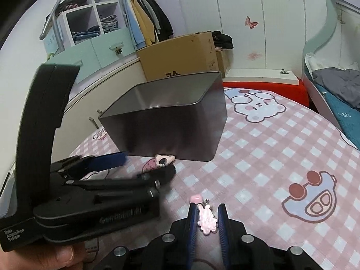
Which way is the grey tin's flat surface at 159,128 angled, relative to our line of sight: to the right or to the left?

left

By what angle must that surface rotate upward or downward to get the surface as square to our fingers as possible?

turn it 38 degrees up

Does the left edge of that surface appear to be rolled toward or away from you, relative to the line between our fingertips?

away

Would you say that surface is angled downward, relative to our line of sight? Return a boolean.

true

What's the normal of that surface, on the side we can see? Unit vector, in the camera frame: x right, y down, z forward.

(-0.37, 0.64, -0.68)

